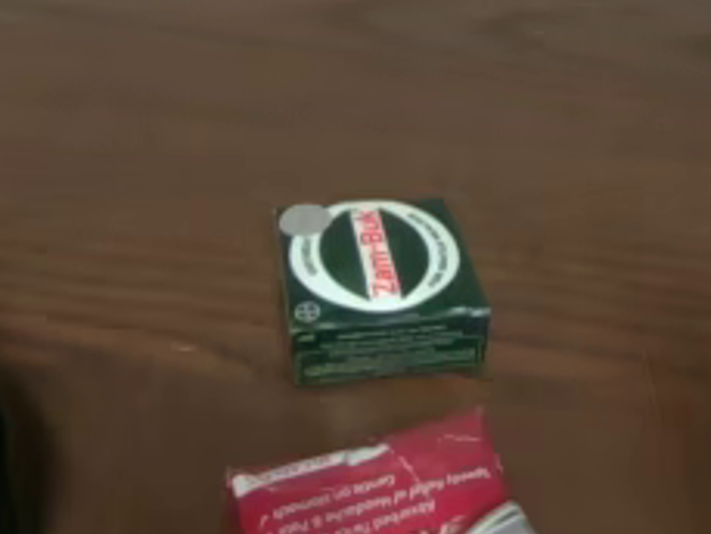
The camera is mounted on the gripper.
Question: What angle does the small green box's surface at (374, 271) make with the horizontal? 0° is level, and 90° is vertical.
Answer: 7 degrees

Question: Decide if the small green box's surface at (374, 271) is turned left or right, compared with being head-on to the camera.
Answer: right

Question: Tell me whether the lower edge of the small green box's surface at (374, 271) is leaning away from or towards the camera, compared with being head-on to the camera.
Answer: towards

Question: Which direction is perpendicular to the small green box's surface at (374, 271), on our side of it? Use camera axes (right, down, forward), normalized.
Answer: [0.10, -0.66, -0.74]

